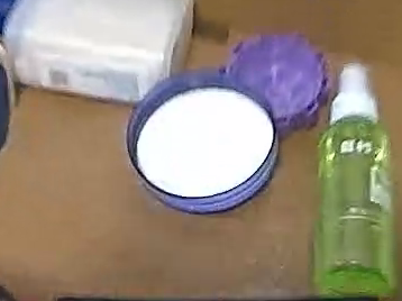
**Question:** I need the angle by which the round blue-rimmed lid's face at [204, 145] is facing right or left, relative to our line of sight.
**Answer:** 7 degrees left

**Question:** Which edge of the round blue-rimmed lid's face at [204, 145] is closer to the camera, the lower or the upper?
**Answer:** Lower

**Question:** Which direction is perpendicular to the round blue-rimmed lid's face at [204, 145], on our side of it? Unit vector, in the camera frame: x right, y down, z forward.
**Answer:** [-0.10, -0.59, -0.80]

